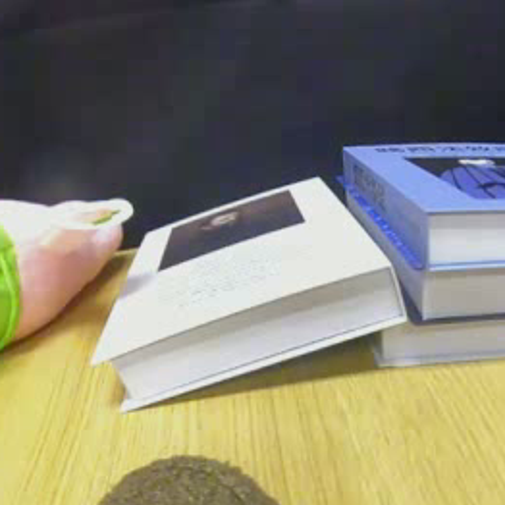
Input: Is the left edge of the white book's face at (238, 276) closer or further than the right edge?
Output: further
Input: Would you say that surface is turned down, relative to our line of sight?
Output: no
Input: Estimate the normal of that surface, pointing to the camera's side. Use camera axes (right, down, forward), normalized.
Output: (-0.37, -0.88, -0.31)
